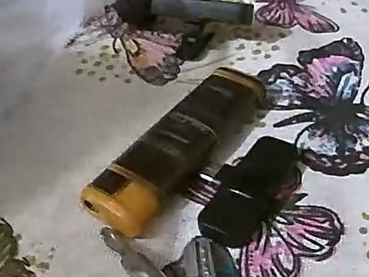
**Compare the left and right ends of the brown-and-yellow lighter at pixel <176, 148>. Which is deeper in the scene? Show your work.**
Ends: right <254, 75>; left <99, 224>
Axis, left to right (right, down, forward): (0.59, -0.56, 0.58)
Result: Right.

